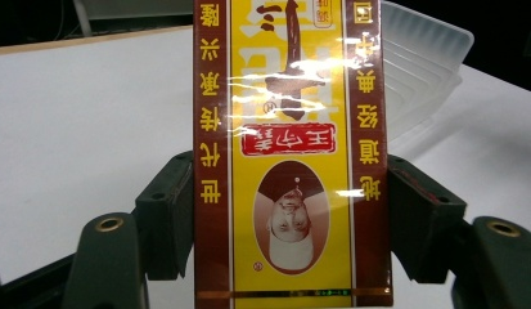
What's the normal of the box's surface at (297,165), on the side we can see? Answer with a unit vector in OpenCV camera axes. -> [0.03, -0.07, -1.00]
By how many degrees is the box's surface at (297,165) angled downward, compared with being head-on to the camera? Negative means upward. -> -2
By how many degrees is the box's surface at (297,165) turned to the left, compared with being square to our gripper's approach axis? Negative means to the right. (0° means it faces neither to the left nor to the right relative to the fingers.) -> 0
